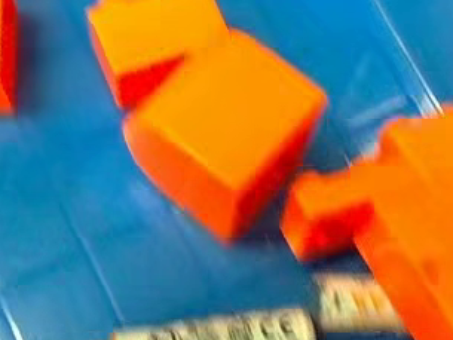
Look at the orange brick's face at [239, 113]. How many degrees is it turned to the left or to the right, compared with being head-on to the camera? 7 degrees right
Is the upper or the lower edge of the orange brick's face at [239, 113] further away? upper
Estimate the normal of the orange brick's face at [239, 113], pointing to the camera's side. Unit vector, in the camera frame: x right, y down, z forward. [0.08, -0.51, -0.86]
